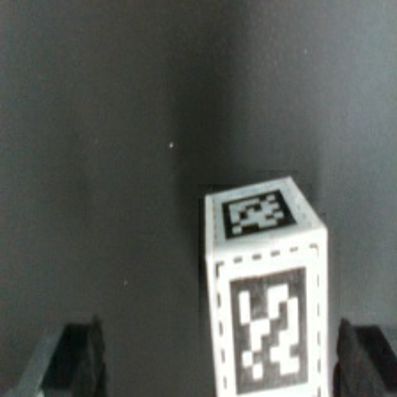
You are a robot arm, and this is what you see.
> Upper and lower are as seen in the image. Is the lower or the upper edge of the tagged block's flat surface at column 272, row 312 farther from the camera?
lower
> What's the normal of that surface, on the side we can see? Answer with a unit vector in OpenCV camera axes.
x=-0.07, y=0.27, z=-0.96
